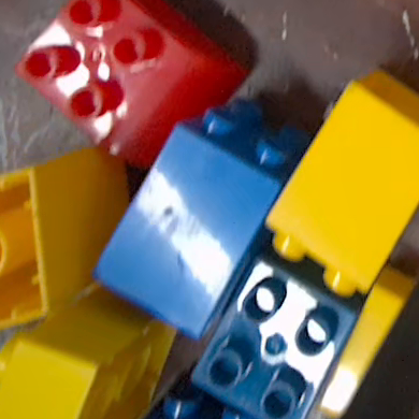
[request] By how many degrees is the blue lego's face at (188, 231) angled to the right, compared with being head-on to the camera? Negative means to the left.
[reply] -23
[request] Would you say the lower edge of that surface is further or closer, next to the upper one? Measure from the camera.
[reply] further
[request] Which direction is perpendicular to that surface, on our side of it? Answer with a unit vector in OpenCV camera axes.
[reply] [-0.36, 0.22, -0.91]
